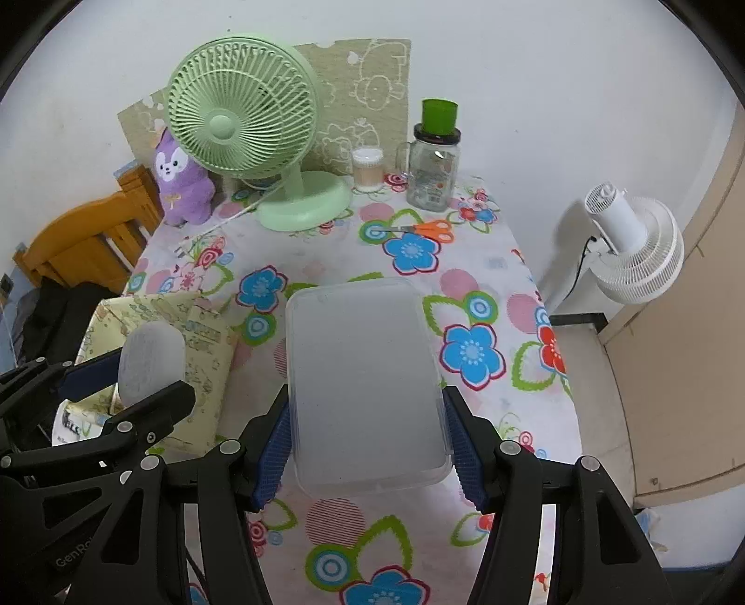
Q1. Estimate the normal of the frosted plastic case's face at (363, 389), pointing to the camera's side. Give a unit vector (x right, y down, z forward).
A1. x=-0.02, y=-0.47, z=-0.88

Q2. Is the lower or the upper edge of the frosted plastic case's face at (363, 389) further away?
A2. Upper.

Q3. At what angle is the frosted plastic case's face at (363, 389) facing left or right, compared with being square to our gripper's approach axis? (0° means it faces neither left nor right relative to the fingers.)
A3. Left by 3 deg.

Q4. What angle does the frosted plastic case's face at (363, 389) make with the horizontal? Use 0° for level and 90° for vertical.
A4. 7 deg.

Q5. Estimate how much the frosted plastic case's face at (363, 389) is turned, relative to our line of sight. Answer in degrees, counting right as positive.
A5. -3

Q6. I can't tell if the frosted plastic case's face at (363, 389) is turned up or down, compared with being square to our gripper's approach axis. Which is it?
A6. Up.

